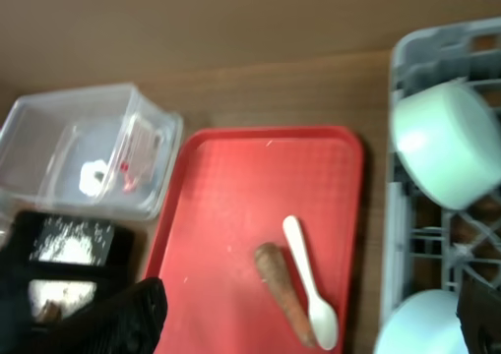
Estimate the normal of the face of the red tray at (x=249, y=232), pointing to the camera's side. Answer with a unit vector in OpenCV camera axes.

(-0.51, -0.32, -0.80)

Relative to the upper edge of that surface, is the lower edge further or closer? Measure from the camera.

closer

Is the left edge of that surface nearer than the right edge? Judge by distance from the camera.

no

